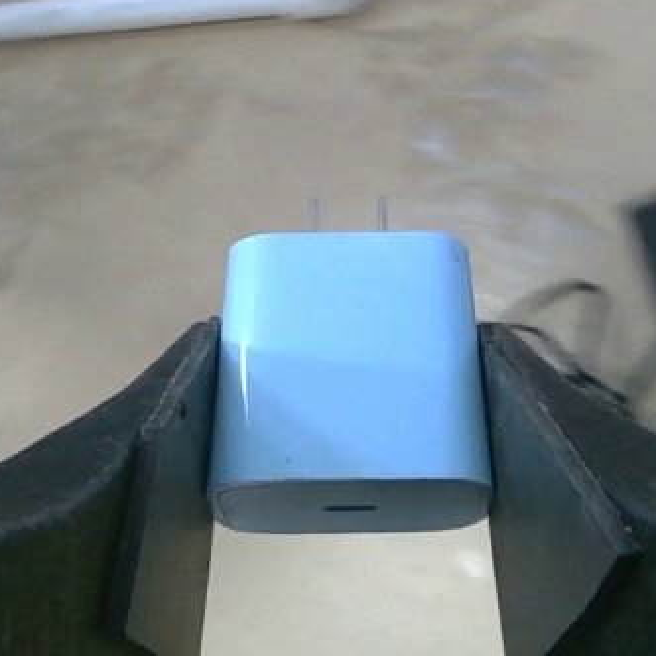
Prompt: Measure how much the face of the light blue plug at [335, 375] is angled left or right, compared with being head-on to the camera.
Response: Left by 3 degrees

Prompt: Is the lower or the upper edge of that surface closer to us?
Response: Lower

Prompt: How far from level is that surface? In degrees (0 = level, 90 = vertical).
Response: 23 degrees

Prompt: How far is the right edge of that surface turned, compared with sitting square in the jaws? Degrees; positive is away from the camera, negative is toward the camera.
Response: -2

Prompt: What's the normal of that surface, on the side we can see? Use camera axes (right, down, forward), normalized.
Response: x=-0.06, y=-0.50, z=-0.87

